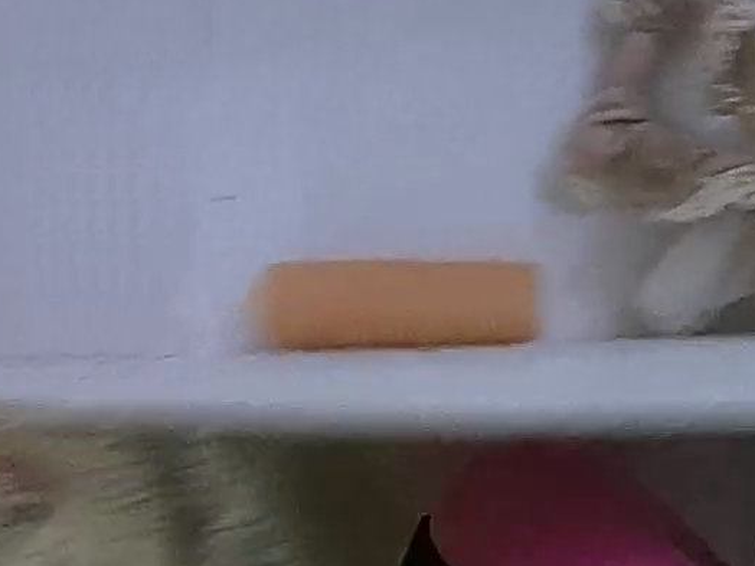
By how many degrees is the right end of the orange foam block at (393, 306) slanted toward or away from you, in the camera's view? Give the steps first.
Ends: right (540, 304); left (247, 308)
Axis, left to right (right, down, forward): [0.98, -0.02, -0.21]
Result: toward me by 11 degrees
